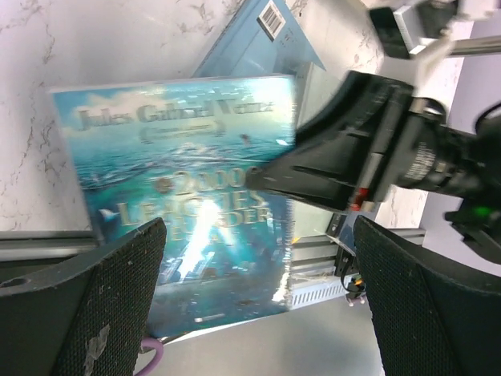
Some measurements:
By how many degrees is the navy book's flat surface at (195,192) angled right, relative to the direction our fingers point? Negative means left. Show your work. Normal (right, down, forward): x=0.21, y=0.37, z=-0.91
Fingers: x=0.02, y=-0.78, z=0.63
Result: 16
